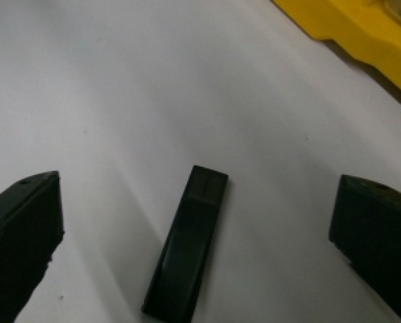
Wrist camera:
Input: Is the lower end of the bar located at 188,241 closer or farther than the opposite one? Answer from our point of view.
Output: closer
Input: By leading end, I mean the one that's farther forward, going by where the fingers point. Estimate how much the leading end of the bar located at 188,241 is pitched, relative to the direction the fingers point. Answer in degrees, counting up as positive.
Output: 50
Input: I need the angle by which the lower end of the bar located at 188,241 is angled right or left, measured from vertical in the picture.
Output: left by 16°
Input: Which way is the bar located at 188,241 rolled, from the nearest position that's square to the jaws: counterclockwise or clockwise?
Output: clockwise
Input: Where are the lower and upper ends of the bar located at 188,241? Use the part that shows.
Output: 165,322 and 208,168
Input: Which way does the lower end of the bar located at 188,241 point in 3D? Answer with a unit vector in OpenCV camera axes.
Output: (-0.26, 0.88, -0.40)
